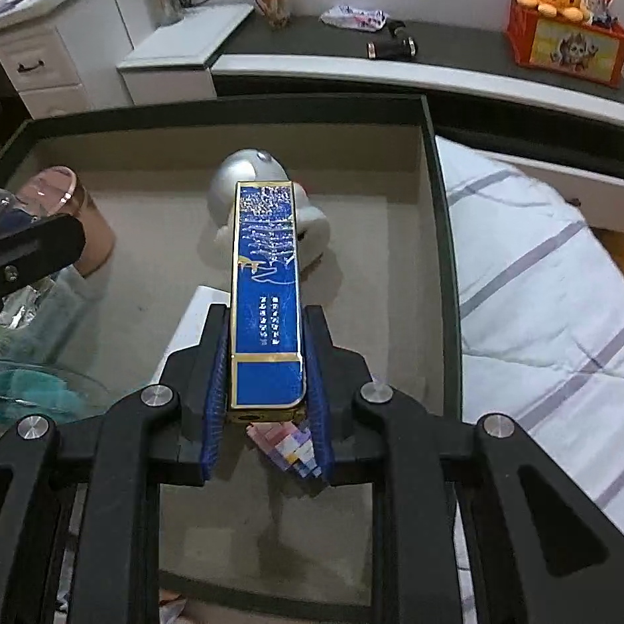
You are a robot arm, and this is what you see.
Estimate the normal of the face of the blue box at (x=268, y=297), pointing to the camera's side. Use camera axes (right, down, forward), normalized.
(0.10, -0.49, -0.86)
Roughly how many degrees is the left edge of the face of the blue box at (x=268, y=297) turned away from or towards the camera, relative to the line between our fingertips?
0°
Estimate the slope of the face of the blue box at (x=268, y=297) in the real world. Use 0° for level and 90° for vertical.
10°
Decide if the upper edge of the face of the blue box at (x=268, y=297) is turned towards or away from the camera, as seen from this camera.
away
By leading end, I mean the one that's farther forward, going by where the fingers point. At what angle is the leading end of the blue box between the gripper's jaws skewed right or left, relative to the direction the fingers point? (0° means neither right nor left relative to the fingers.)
0°
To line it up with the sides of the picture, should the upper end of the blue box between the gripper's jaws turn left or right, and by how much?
0°
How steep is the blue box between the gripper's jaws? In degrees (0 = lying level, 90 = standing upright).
2°
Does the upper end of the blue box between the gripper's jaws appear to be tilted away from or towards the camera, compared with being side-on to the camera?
away
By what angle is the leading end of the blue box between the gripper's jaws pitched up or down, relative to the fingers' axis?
up by 32°
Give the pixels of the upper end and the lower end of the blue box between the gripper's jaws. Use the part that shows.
(x=266, y=181) and (x=267, y=421)
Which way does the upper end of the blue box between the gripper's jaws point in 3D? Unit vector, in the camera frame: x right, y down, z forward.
(-0.07, -0.87, 0.49)
